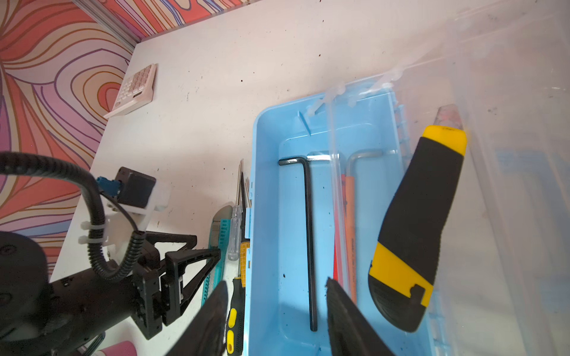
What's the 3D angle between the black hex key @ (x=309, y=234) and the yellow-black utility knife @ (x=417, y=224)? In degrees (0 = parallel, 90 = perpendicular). 25 degrees
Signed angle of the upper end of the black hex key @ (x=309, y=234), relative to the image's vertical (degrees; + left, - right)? 2
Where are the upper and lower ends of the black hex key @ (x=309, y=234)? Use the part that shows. (x=306, y=155) and (x=313, y=331)
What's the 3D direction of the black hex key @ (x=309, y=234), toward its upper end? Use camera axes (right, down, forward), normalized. (-0.01, -0.96, 0.28)
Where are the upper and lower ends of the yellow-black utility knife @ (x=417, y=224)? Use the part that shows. (x=447, y=125) and (x=387, y=322)
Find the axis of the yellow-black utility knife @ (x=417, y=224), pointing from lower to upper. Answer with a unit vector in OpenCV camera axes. (0.40, -0.90, 0.17)
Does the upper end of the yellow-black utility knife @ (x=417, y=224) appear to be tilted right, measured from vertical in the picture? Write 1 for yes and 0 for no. 1
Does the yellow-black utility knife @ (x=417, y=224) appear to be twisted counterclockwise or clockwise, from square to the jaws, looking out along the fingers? clockwise
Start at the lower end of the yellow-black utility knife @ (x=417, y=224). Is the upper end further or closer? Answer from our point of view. further
